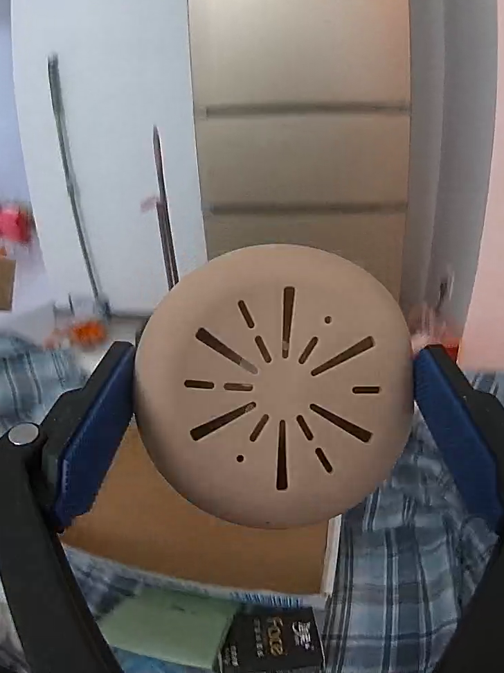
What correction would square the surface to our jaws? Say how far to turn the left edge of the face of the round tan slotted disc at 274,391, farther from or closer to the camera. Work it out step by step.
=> Normal (right, down, forward): [0.04, -0.10, -0.99]
Line between the fingertips: [1.00, 0.01, -0.05]
Result: turn it 5° farther from the camera
